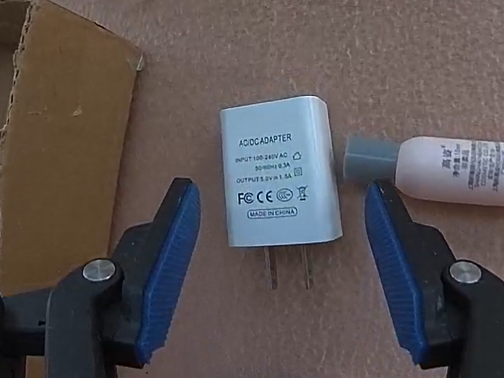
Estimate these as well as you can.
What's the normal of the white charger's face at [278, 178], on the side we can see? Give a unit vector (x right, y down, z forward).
(-0.36, -0.01, -0.93)
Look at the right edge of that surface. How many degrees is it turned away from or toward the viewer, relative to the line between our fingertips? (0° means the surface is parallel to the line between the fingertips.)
toward by 18°
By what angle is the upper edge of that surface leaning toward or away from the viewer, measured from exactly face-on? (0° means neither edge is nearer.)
away by 2°
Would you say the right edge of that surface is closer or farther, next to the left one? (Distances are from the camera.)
closer
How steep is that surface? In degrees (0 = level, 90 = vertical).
2°
